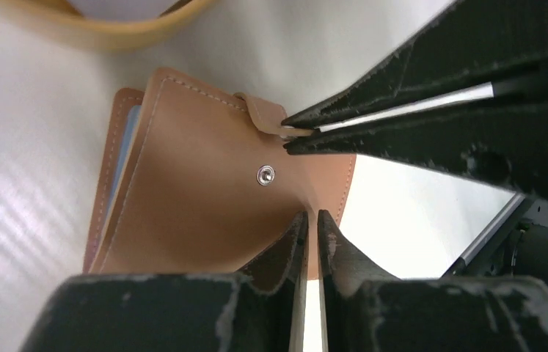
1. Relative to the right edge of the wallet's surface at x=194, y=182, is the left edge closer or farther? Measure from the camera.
Closer
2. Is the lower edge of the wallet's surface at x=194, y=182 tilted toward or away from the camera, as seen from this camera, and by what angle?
13 deg away from the camera
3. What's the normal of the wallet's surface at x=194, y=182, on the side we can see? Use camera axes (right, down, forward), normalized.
x=0.43, y=0.21, z=-0.88
